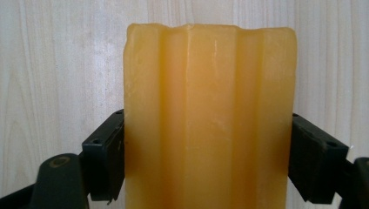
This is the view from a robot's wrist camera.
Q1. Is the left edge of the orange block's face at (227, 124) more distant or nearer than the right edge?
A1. nearer

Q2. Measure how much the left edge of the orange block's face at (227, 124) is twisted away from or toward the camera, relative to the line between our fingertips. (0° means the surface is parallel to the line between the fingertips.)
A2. toward the camera by 5 deg

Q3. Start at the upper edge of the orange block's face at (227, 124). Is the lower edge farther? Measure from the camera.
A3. yes

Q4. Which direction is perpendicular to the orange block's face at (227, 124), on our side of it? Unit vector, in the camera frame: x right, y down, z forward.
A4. [0.09, 0.07, -0.99]

